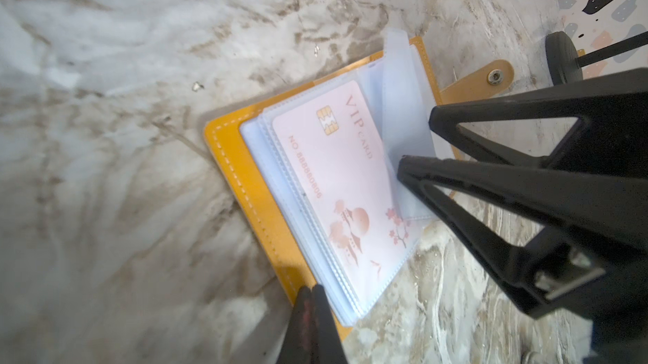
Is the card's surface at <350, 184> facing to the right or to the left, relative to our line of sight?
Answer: Right
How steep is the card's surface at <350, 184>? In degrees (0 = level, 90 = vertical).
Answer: 2°
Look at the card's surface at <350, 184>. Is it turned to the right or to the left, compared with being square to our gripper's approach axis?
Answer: Right
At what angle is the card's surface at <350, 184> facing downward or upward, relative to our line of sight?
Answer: 5° up
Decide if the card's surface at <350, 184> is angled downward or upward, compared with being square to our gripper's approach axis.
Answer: Up
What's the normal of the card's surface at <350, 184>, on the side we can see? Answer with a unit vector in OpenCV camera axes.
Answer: x=0.57, y=-0.07, z=-0.82
